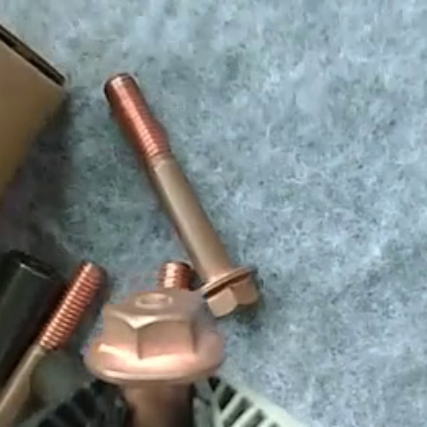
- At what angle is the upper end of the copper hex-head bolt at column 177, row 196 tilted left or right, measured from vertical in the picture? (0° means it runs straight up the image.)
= Left by 28 degrees
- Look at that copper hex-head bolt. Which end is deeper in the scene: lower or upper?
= The upper end
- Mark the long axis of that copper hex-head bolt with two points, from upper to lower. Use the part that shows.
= column 114, row 76 and column 239, row 311
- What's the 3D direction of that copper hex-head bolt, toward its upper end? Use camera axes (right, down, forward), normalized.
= (-0.47, -0.87, 0.18)
